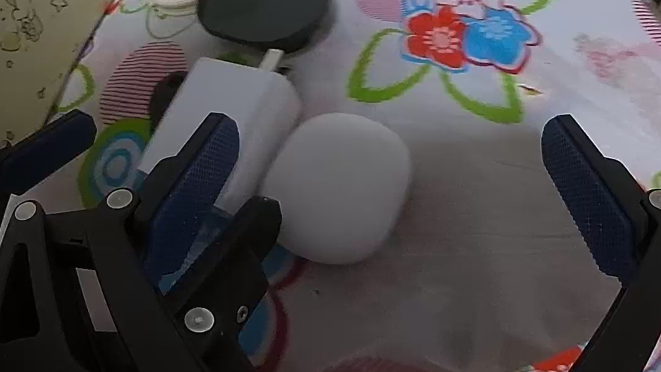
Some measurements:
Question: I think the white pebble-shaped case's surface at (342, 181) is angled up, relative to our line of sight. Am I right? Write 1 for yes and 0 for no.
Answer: 1

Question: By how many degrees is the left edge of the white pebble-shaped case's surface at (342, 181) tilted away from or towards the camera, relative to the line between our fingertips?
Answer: towards by 1 degree

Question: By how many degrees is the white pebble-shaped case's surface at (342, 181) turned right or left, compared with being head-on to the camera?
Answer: left by 5 degrees

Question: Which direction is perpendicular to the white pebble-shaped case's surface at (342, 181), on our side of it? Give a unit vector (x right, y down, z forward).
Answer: x=-0.11, y=-0.30, z=-0.95

